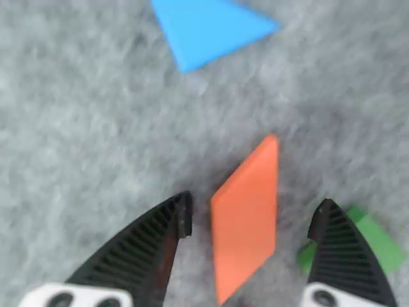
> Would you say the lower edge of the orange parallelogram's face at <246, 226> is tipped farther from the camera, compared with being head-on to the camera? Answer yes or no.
Yes.
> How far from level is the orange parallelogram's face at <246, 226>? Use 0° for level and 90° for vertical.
1 degree.
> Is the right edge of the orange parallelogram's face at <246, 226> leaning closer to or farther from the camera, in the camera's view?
Farther.
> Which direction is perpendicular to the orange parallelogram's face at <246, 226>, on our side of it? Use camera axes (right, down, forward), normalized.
x=0.10, y=0.32, z=-0.94
